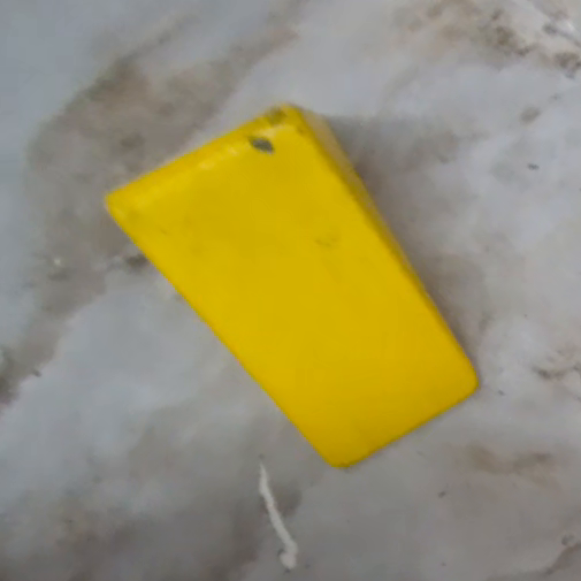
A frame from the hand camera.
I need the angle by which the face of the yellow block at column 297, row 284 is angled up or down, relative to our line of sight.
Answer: 7 degrees down
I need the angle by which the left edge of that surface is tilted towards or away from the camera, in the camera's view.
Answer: 8 degrees away
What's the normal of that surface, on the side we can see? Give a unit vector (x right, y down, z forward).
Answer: (-0.15, 0.13, -0.98)
